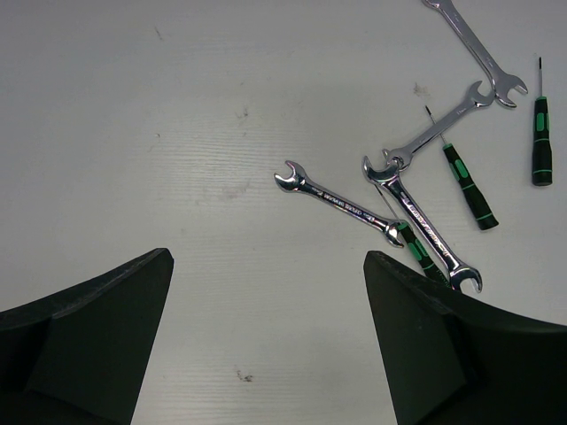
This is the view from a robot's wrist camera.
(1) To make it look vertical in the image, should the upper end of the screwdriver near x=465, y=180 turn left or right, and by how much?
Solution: Turn it 28 degrees right
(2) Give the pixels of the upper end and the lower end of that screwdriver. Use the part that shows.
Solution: x=440, y=134 and x=490, y=228
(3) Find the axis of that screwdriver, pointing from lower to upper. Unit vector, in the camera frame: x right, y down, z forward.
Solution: x=-0.40, y=-0.90, z=0.16
